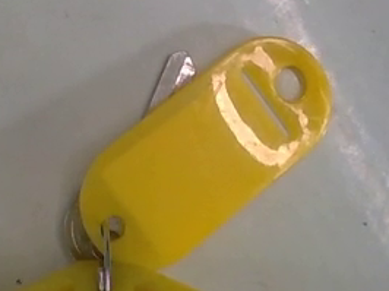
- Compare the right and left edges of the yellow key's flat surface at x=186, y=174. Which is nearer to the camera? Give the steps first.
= Normal (right, down, forward): x=0.29, y=0.09, z=-0.95
Result: Left
